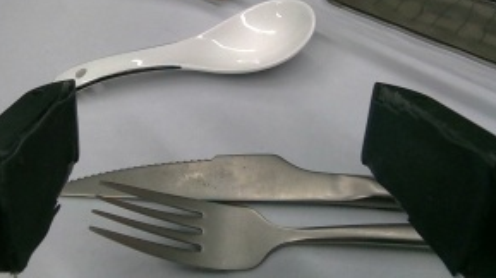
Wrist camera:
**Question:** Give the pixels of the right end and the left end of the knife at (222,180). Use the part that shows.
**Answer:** (397,188) and (63,173)

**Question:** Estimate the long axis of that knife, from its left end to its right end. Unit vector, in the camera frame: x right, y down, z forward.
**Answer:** x=1.00, y=0.01, z=-0.02

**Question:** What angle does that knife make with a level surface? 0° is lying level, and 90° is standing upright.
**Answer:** 1 degree

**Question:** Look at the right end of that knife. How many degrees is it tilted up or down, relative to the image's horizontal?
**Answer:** 3 degrees down

